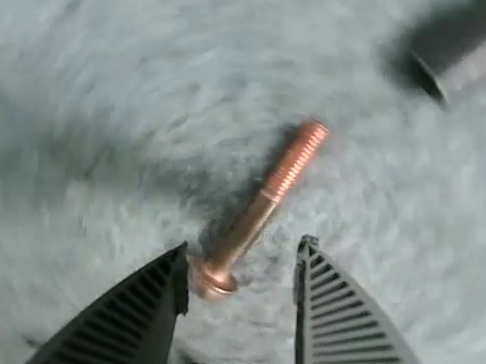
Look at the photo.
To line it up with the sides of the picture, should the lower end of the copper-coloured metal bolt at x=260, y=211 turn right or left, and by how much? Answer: Turn it right by 35 degrees.
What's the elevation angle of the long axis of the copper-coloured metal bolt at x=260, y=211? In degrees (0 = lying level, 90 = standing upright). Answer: 0 degrees.
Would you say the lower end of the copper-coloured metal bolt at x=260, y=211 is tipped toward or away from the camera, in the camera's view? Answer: Away from the camera.
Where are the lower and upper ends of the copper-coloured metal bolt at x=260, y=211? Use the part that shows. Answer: x=201, y=296 and x=321, y=123
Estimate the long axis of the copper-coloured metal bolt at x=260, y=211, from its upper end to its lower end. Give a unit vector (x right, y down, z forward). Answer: [-0.53, 0.81, 0.26]
